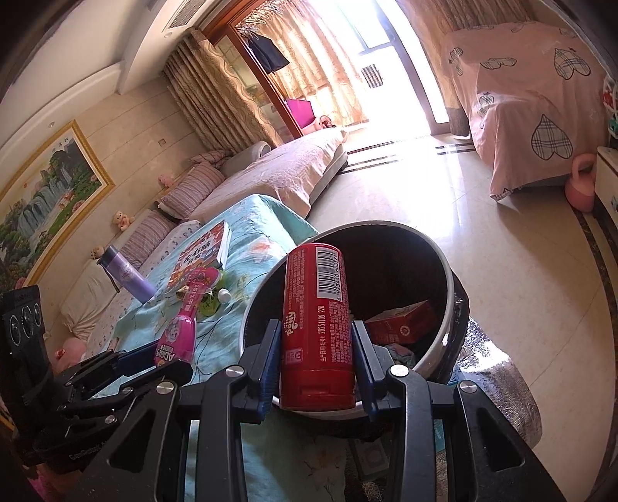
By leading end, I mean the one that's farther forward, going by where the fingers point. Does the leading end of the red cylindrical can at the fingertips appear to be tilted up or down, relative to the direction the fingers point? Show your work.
Ends: upper (314,242); lower (318,411)
Axis, lower to upper (right, down, forward): (-0.01, -0.76, 0.65)
Fingers: (0.02, -0.20, 0.98)
Result: Up
